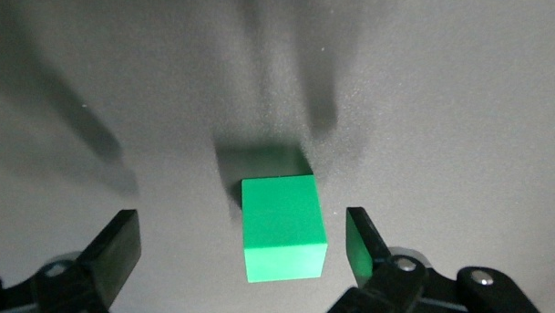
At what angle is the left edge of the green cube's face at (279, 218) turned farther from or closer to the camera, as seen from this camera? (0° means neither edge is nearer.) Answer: 2 degrees closer
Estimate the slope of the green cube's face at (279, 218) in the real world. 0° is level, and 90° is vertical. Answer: 86 degrees
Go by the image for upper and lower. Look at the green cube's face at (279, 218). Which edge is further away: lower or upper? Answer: Upper
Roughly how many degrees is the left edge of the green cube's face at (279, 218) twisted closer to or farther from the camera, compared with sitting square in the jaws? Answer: 1 degree closer
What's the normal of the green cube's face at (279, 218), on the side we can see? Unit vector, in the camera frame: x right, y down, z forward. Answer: (0.02, -0.57, -0.82)
